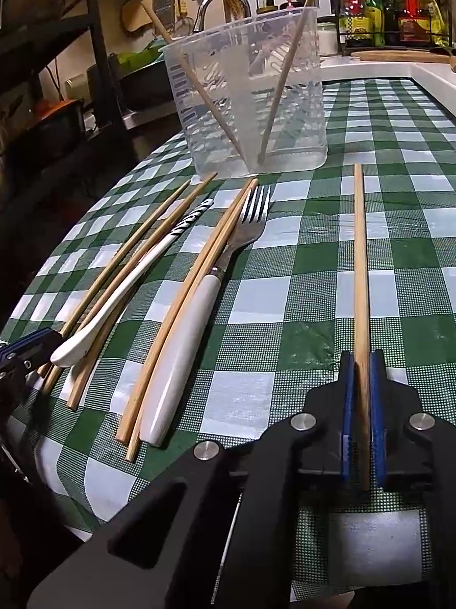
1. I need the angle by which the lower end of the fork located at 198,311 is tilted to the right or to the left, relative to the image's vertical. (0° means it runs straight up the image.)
27 deg left
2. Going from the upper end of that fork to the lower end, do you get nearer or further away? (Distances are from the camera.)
nearer
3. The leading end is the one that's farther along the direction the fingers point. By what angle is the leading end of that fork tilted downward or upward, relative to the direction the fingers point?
27 deg up
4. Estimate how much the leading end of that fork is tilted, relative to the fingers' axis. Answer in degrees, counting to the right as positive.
3
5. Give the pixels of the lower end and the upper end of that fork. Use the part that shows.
143,442 and 271,188
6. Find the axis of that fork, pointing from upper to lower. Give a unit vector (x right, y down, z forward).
x=-0.34, y=0.71, z=-0.61
